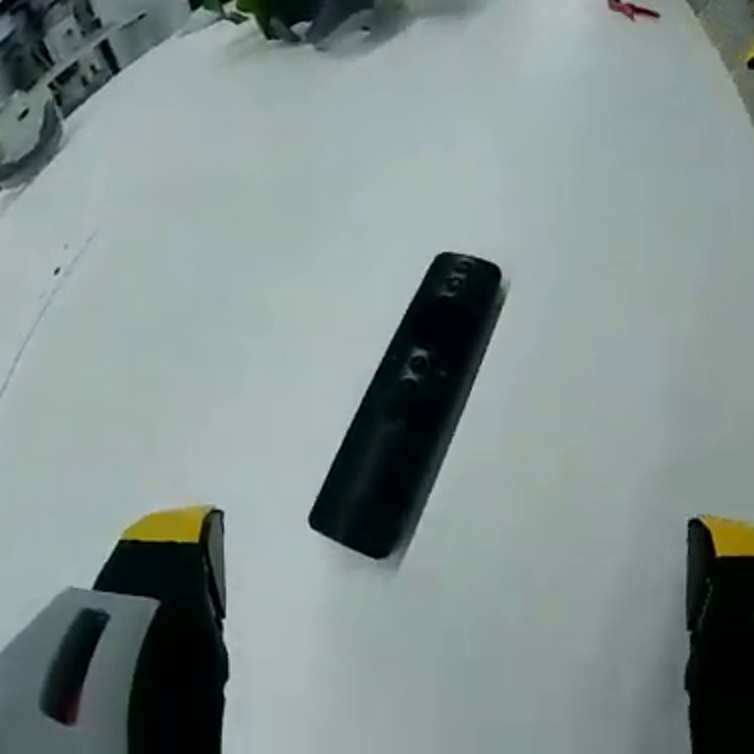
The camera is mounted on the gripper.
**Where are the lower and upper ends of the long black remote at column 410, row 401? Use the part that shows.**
column 345, row 545 and column 476, row 256

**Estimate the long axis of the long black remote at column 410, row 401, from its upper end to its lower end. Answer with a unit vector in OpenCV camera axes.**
x=-0.43, y=0.86, z=-0.28

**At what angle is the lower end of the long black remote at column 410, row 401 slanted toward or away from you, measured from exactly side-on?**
18° toward me

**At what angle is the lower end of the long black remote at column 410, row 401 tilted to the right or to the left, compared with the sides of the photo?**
24° to the left

